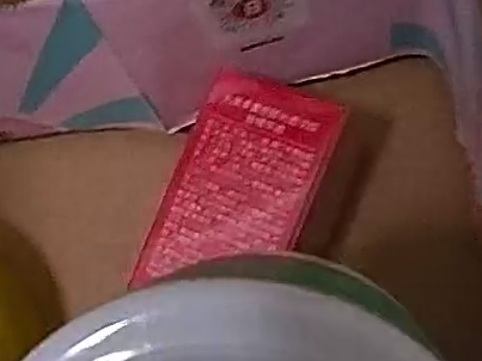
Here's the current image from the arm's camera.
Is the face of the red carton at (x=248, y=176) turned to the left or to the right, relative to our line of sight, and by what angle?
left by 10°

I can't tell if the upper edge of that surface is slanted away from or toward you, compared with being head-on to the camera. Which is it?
away

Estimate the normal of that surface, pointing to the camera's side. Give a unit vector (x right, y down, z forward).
(-0.18, -0.20, -0.96)

